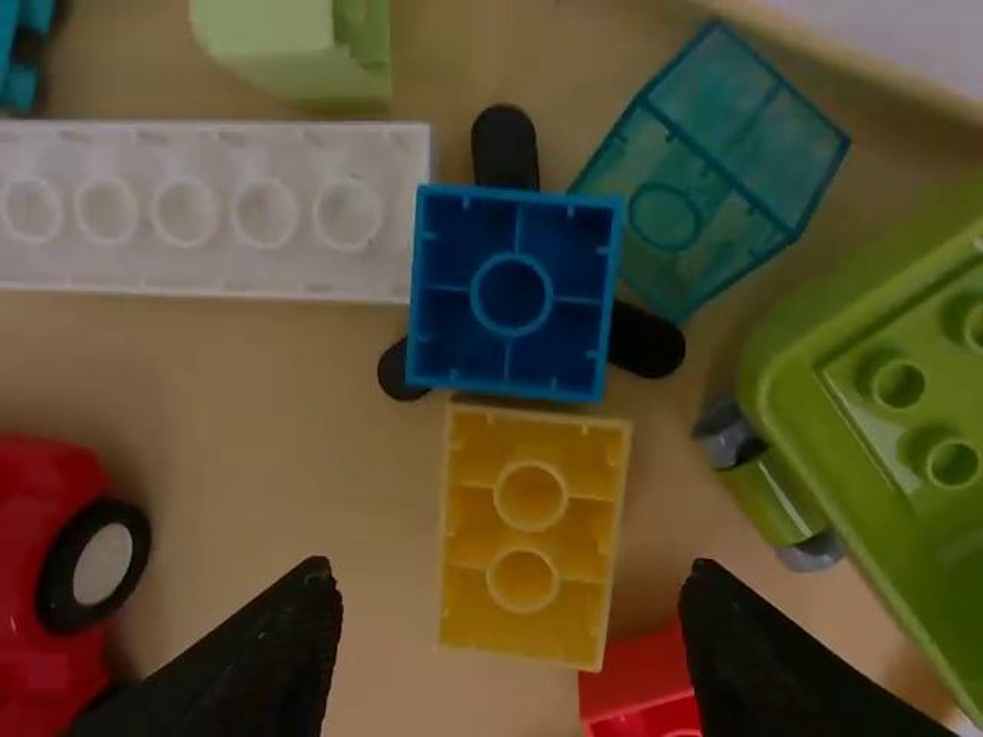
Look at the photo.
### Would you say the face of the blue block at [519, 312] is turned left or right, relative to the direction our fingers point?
left

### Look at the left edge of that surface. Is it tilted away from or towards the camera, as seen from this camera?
away from the camera

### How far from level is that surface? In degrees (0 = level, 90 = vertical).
6°

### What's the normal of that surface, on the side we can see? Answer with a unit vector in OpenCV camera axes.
x=-0.23, y=0.12, z=-0.97

